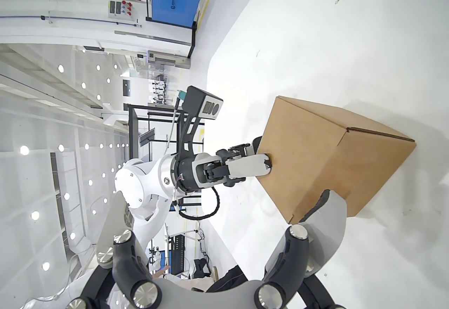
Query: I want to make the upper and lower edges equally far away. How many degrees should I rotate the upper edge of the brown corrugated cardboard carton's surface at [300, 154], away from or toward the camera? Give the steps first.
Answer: Normal (right, down, forward): (-0.93, 0.02, -0.37)
Result: 0°
